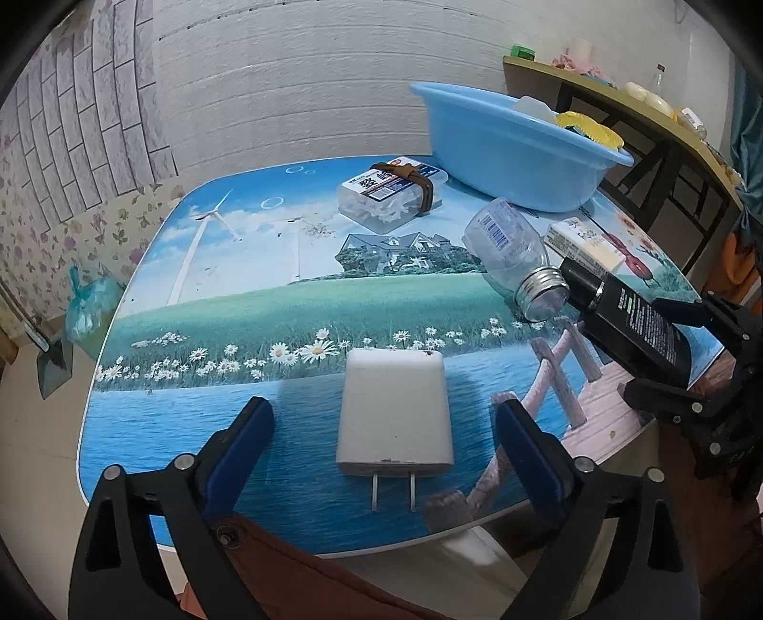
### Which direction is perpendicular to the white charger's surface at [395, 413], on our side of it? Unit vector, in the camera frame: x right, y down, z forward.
[0.02, -0.67, -0.74]

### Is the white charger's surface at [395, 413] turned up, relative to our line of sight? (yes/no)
yes

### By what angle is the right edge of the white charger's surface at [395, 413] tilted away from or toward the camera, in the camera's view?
away by 4°

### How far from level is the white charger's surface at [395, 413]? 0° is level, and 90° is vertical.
1°

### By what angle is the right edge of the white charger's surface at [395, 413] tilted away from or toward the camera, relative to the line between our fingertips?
away by 1°

